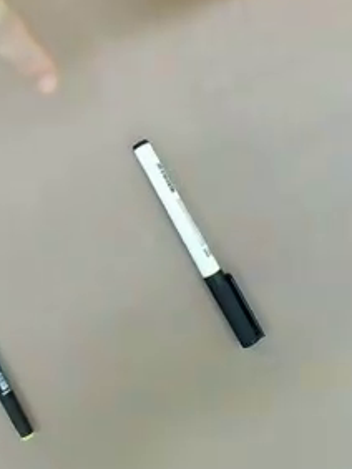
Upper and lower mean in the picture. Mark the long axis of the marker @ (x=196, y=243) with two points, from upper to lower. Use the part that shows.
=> (x=137, y=143) and (x=254, y=343)
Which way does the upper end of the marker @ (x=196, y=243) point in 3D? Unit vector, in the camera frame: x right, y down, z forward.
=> x=-0.50, y=-0.86, z=-0.01
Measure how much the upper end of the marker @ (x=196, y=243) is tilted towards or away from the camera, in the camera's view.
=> 3 degrees towards the camera
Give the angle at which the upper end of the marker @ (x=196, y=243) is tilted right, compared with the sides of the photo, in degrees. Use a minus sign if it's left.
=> -30
